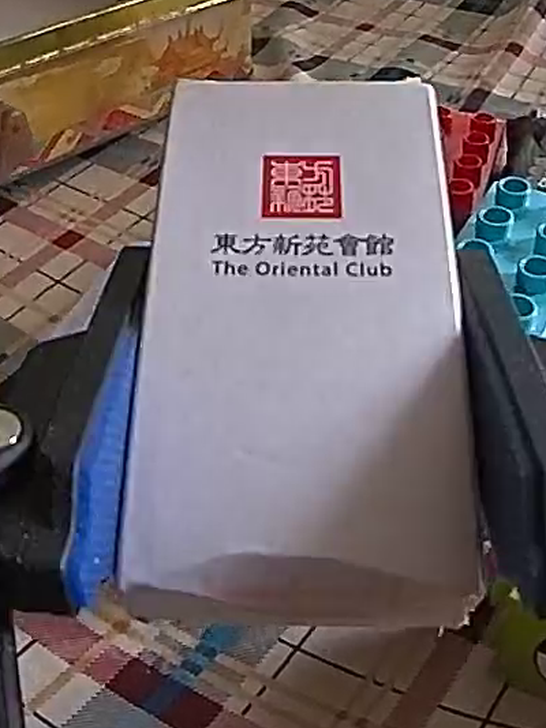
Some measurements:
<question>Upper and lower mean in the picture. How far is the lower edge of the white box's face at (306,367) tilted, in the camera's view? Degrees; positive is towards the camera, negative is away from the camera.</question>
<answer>25</answer>
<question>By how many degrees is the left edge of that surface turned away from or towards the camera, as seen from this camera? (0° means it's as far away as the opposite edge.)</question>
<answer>towards by 2°</answer>
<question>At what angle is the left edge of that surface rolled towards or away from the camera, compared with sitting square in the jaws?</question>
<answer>towards by 1°</answer>
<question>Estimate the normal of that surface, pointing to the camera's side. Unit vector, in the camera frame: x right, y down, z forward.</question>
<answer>(-0.01, -0.43, -0.90)</answer>
